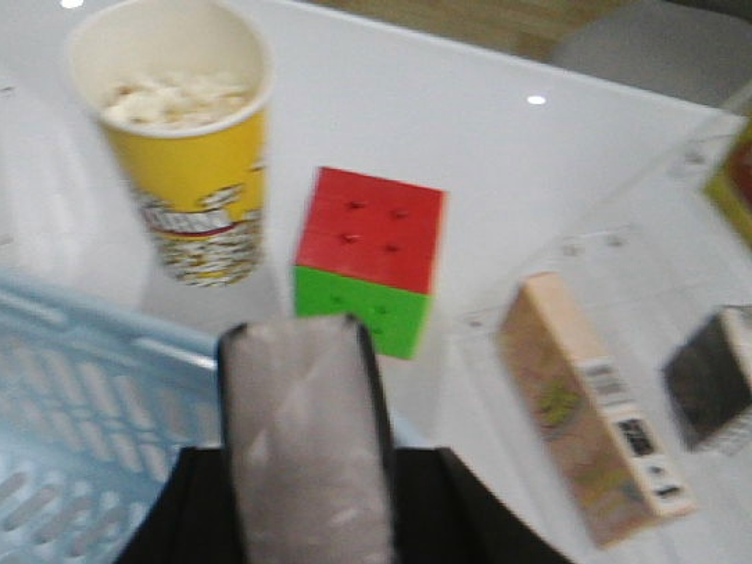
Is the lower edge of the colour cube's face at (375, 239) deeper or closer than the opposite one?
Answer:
Closer
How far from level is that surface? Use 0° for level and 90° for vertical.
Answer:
0°
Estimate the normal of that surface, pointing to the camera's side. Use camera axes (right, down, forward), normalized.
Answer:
x=0.14, y=-0.56, z=-0.81
